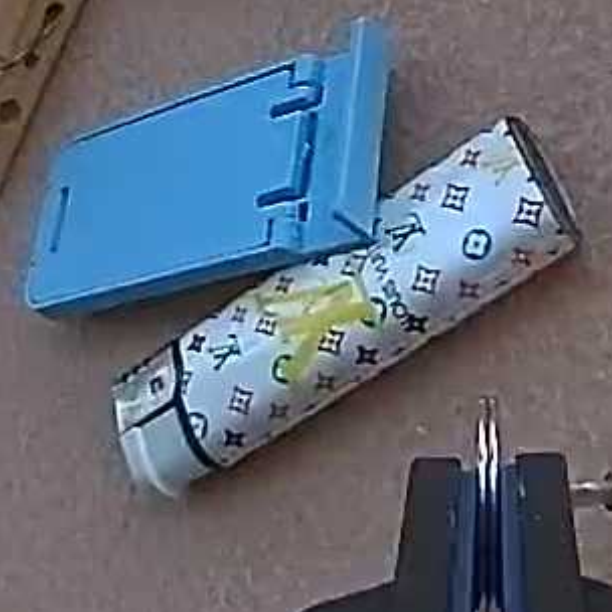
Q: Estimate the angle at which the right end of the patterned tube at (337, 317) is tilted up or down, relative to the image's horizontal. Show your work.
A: Ends: right (556, 169); left (119, 463)
Result: 34° up
